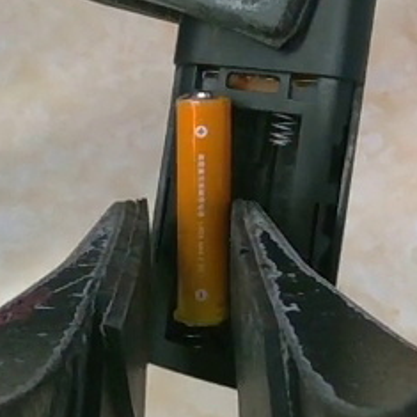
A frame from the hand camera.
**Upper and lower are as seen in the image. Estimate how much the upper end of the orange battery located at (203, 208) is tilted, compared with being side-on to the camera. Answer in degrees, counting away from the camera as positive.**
-8

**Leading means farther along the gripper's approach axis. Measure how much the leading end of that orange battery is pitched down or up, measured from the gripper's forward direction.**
Up by 41 deg.

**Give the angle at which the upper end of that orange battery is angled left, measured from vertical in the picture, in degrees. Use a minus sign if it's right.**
0

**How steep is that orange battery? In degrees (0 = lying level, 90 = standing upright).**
37 deg.

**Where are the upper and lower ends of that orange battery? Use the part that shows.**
(204, 93) and (202, 327)

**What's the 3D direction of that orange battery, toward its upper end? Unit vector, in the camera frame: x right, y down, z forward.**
x=0.01, y=-0.99, z=-0.13

